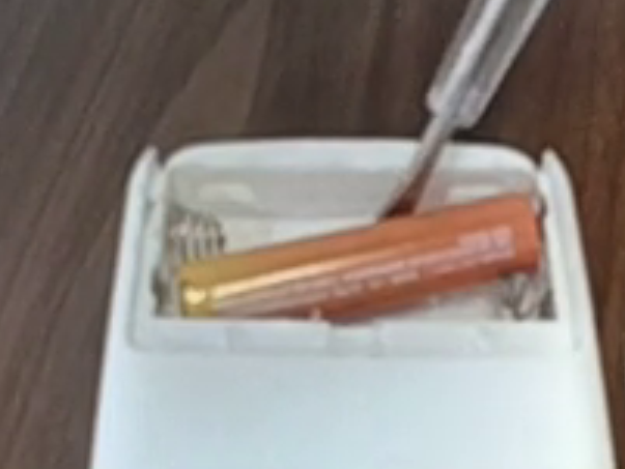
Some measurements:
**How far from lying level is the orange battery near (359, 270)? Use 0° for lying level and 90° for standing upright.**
28°.

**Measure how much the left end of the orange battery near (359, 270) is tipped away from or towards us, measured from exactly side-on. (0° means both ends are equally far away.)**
8° towards.

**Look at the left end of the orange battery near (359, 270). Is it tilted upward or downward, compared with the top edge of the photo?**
Down.

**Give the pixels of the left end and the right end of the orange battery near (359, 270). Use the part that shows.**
(178, 299) and (541, 237)

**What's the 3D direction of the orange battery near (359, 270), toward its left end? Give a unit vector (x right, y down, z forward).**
x=-0.98, y=0.16, z=-0.10

